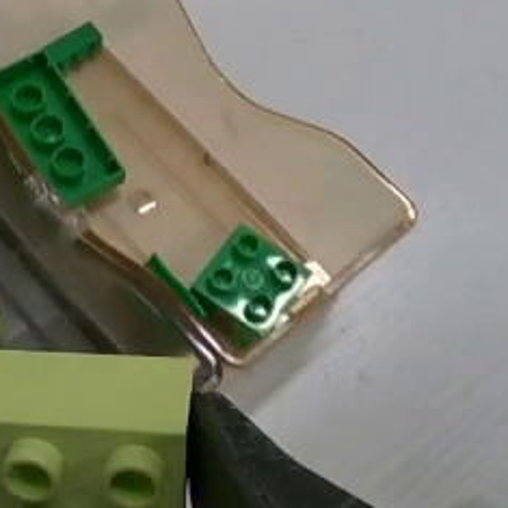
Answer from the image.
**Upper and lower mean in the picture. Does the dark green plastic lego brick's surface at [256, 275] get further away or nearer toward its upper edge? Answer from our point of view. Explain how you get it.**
Normal (right, down, forward): (0.18, -0.40, -0.90)
Result: further away

